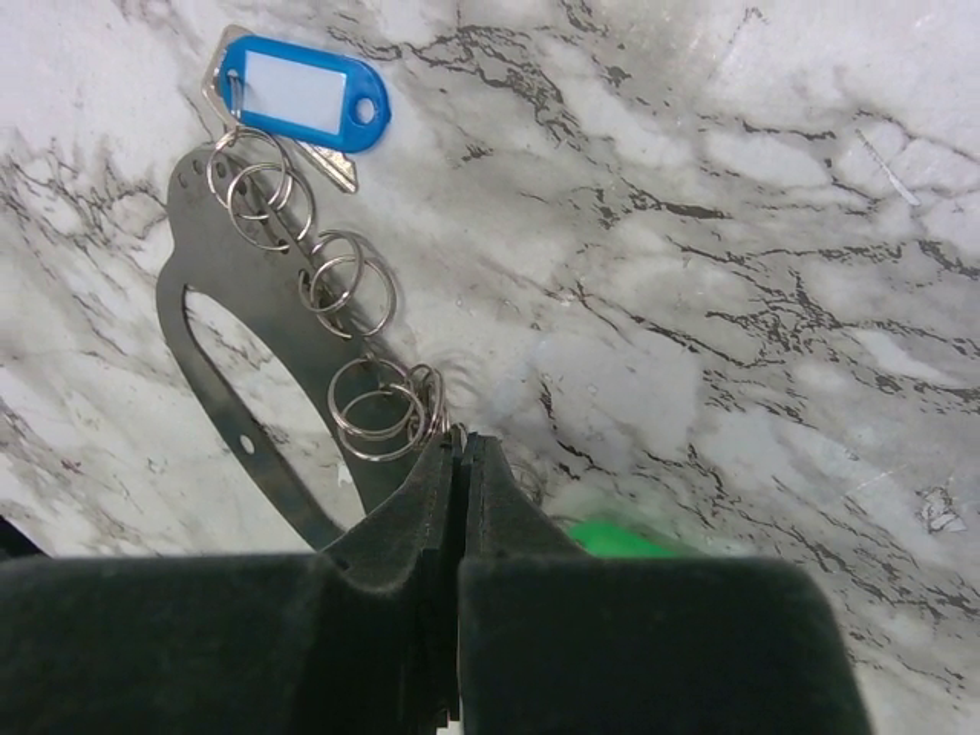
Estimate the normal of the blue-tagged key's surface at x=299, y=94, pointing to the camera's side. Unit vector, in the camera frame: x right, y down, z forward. (-0.37, 0.37, -0.85)
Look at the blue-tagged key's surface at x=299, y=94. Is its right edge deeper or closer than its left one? closer
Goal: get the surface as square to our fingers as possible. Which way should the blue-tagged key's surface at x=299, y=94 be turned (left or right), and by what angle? turn it right by 23°
